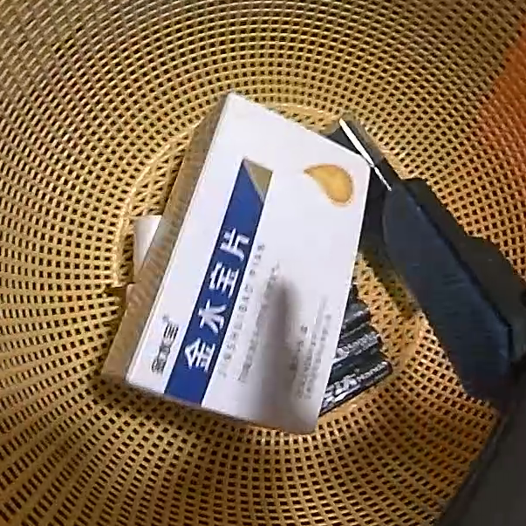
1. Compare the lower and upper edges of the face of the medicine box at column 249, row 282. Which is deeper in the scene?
the upper edge
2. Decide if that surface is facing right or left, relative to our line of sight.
right
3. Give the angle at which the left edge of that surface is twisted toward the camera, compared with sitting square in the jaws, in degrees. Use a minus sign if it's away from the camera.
18
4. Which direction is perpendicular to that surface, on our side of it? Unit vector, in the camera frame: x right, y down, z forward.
(0.46, -0.18, -0.87)
